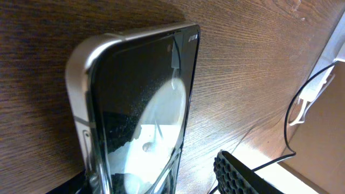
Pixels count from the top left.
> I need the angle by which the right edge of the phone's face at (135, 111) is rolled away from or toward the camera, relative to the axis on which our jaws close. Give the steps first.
Normal (right, down, forward): x=0.80, y=0.31, z=-0.51
Line between the fingertips: x=1.00, y=0.01, z=0.00
Result: Away by 54 degrees
